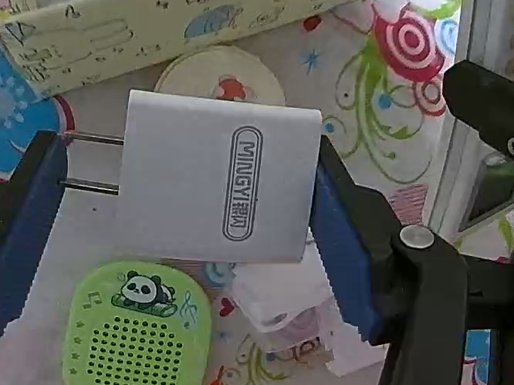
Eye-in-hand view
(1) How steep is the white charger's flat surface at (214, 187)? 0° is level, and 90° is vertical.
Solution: 17 degrees
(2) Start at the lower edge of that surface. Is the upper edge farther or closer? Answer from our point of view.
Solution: Closer
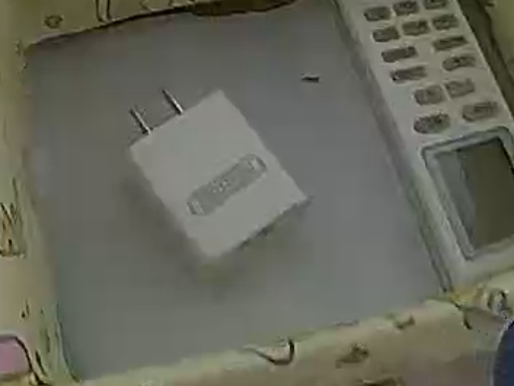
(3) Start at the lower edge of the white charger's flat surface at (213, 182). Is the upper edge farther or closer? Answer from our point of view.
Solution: Farther
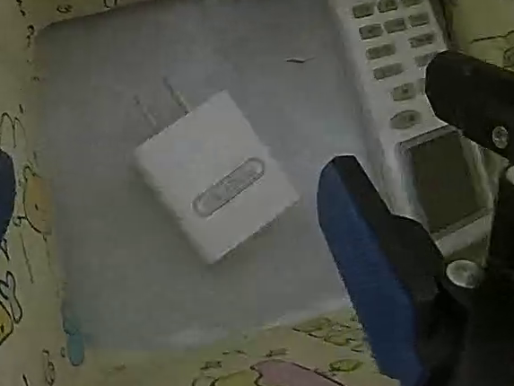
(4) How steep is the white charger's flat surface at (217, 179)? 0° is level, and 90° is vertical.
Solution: 4 degrees
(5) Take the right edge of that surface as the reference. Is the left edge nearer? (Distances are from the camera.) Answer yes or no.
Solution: Yes
